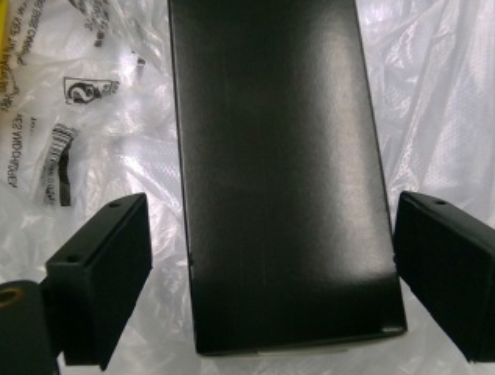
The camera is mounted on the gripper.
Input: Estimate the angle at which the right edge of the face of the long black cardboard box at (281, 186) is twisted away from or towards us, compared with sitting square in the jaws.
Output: Towards by 3°.
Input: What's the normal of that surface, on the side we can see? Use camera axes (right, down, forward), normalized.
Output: (-0.03, -0.12, -0.99)
